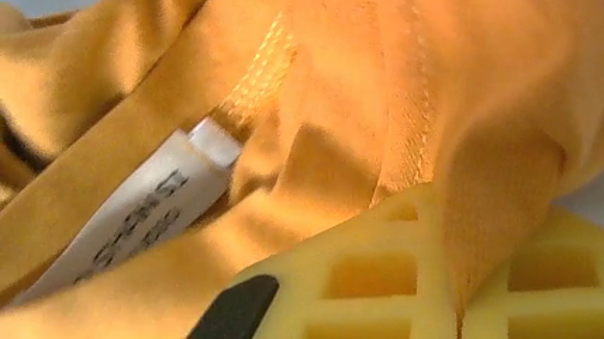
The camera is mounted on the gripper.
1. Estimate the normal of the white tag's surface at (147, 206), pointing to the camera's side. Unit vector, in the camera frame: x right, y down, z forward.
[0.19, 0.38, -0.90]
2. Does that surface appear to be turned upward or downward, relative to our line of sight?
downward
